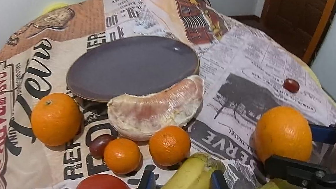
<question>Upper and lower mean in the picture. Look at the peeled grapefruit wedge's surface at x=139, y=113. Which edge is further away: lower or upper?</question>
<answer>Upper.</answer>
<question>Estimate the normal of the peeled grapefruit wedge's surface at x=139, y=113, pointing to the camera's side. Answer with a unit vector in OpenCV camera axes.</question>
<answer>[0.20, -0.26, -0.94]</answer>
